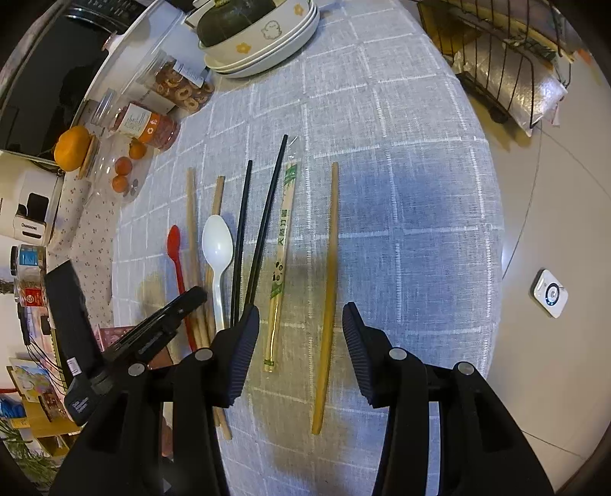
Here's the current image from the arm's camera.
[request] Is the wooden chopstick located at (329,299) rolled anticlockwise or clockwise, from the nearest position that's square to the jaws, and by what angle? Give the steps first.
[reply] Ends: upper (335,161); lower (316,434)
Axis, lower to upper (right, down, forward): [0.06, -0.99, 0.10]
Fingers: [-0.02, -0.24, 0.97]
Result: 4° clockwise
